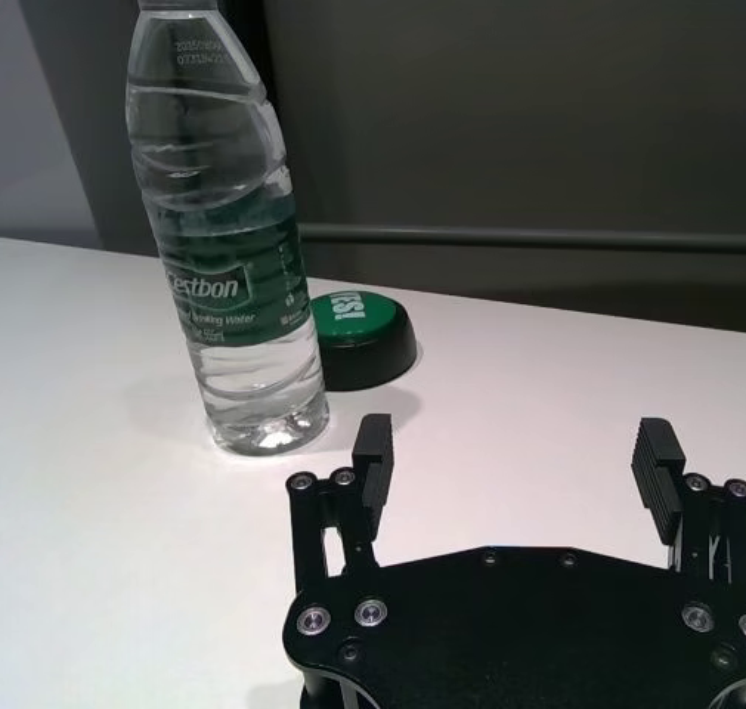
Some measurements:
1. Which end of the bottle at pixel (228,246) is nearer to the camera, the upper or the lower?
the upper end
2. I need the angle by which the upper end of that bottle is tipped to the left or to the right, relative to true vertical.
0°
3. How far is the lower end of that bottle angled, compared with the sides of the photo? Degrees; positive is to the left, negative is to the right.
-13
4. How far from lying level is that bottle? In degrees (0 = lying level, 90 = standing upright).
88°
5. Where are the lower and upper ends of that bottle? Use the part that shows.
(274,452) and (173,0)
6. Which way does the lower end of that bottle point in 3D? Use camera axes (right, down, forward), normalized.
x=0.10, y=0.88, z=0.46
